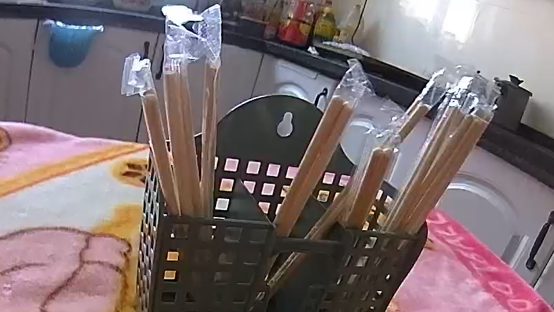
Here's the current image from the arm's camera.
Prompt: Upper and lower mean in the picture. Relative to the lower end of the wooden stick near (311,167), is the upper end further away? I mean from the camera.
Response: no

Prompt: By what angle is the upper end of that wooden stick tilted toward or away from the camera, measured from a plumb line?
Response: toward the camera by 22°

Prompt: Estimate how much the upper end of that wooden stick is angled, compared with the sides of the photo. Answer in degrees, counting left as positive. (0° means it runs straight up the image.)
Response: -27

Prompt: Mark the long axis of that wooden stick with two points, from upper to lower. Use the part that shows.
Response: (345,100) and (278,235)

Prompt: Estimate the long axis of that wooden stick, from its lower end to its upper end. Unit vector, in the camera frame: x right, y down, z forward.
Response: [0.30, -0.73, -0.62]

